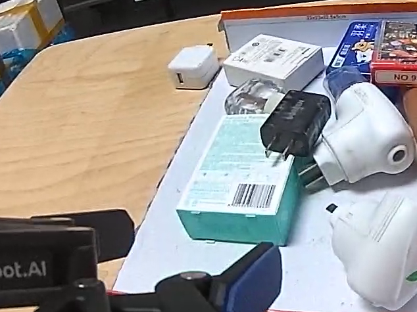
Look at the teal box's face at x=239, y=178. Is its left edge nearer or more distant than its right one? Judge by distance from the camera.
more distant
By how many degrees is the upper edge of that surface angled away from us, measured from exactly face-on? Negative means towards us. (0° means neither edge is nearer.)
47
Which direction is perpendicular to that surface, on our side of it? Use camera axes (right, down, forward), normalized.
[-0.30, -0.73, -0.61]
